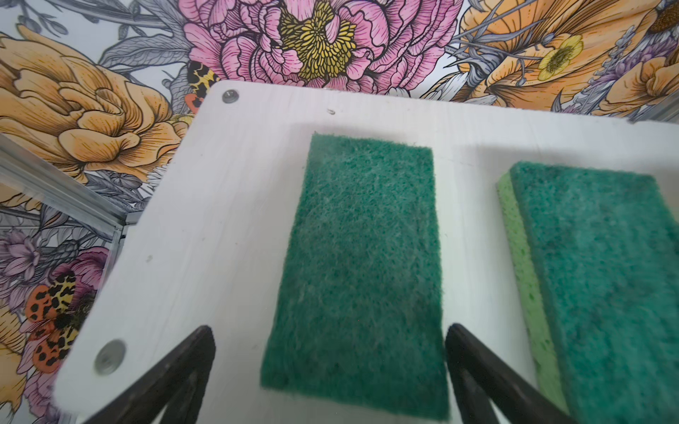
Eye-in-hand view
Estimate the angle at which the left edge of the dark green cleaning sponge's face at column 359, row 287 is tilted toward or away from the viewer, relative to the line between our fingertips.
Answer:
0 degrees
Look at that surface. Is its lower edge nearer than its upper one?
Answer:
yes
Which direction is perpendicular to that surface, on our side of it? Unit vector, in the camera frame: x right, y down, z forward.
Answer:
[0.04, -0.46, -0.89]
